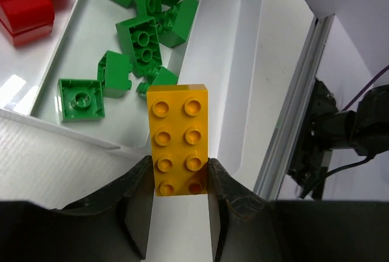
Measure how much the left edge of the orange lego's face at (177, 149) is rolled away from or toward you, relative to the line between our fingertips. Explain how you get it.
Normal (right, down, forward): (0.09, 0.29, -0.95)
Line between the fingertips: (1.00, 0.00, 0.01)
Result: Toward by 5 degrees
